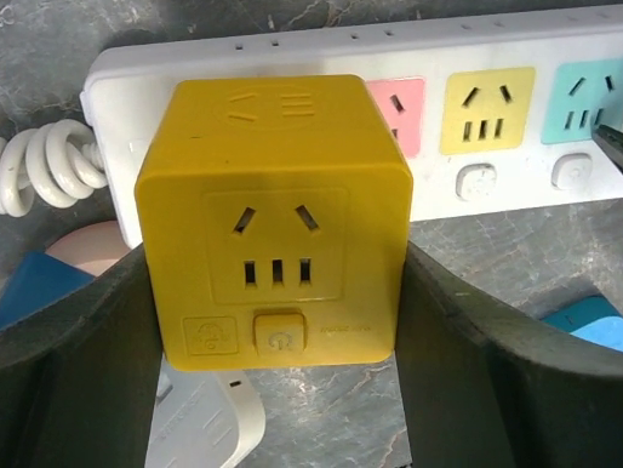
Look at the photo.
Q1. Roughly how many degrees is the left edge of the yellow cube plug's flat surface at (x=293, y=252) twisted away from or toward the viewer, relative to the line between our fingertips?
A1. 2 deg toward the viewer

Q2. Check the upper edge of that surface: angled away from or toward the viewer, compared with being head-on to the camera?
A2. Toward the viewer

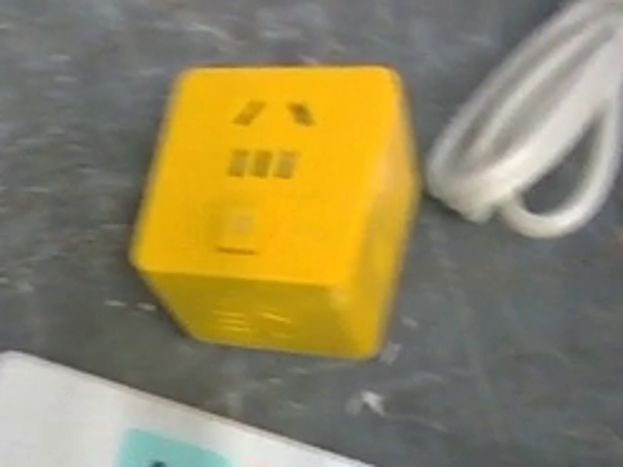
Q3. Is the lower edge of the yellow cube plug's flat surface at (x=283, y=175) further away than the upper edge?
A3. No

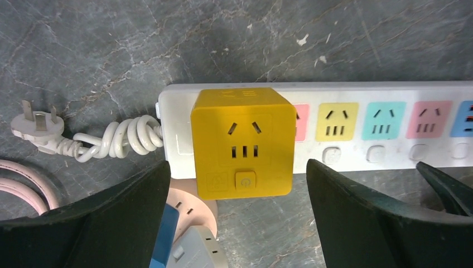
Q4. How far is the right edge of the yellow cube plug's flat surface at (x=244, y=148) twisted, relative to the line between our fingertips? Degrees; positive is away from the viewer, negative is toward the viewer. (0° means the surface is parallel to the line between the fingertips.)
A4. 4

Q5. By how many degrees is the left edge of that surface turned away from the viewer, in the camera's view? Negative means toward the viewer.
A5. -6

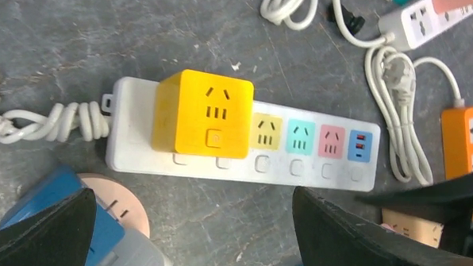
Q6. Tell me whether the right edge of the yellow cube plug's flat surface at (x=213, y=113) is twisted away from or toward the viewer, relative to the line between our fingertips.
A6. Away from the viewer

